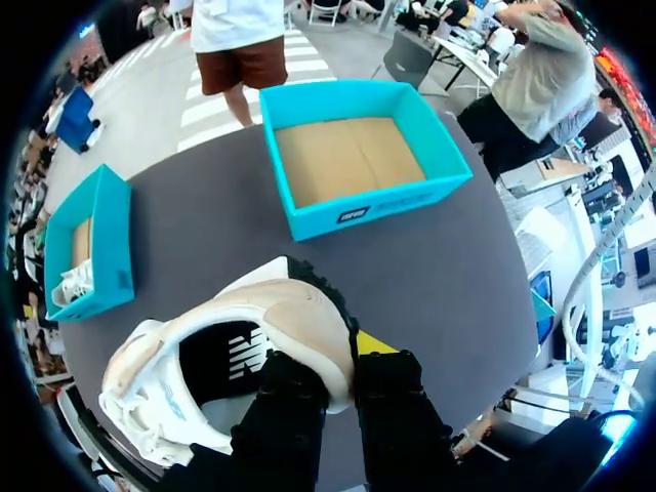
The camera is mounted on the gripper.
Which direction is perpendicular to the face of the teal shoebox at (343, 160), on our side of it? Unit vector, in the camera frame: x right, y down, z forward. [0.13, -0.22, -0.97]
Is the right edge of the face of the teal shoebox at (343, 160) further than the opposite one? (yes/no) Yes
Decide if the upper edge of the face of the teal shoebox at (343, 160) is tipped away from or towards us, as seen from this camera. Away
